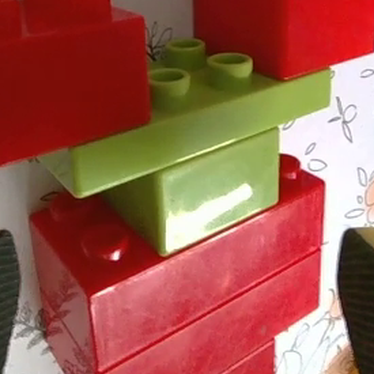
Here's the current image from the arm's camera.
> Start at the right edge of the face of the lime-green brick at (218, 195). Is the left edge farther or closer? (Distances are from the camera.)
closer
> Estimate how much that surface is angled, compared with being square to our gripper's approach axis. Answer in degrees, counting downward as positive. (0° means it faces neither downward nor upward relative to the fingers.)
-9
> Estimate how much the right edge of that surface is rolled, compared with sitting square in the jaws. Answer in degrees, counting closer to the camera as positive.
-34
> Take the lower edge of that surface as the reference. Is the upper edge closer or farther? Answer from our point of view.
closer
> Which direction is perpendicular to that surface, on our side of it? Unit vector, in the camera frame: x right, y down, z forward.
[0.58, 0.41, -0.70]
